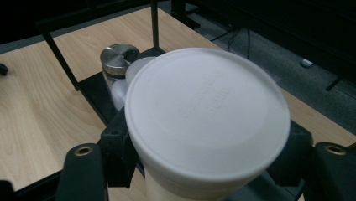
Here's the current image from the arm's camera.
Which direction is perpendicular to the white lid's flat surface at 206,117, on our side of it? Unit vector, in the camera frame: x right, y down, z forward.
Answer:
x=0.04, y=-0.58, z=-0.81
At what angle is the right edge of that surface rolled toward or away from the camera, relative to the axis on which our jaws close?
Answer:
2° away from the camera
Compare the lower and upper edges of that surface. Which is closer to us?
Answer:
The lower edge
